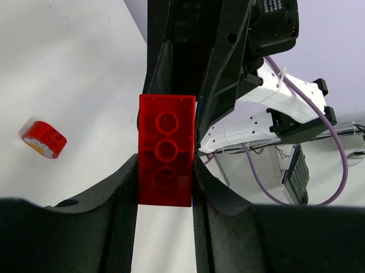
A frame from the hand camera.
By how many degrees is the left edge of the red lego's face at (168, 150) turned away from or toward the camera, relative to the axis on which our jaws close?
away by 1°
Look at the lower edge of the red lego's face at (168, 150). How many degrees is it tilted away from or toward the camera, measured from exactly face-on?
away by 4°
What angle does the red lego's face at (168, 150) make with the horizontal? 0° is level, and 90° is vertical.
64°
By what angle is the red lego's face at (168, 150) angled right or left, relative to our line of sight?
left by 3°
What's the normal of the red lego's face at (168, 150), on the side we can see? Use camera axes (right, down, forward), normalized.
(0.00, 0.01, -1.00)
